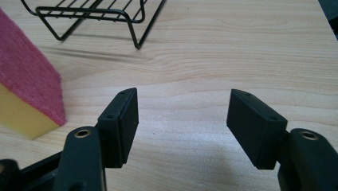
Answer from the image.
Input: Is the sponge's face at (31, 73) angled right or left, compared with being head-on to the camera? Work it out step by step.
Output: Normal (right, down, forward): (0.92, -0.36, 0.18)
Result: Right
